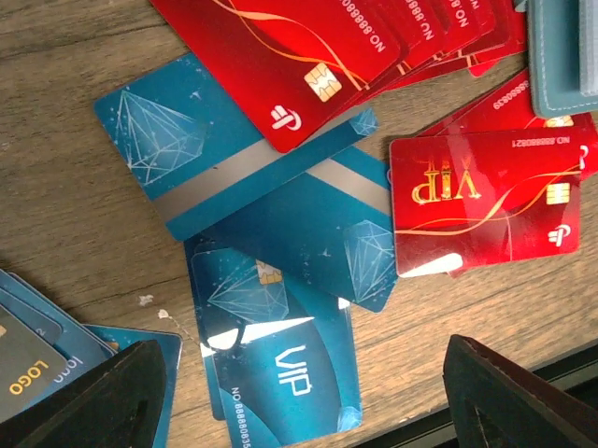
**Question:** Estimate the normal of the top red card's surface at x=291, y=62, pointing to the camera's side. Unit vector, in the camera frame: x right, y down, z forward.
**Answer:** [0.00, 0.18, -0.98]

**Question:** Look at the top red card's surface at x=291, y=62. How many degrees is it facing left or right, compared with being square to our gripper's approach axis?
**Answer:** Right by 1 degree

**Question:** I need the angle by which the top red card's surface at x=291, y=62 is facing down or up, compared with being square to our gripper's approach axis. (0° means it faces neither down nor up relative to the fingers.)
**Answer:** Up by 14 degrees

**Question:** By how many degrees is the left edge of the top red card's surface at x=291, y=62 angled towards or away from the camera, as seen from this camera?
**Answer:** Away by 1 degree

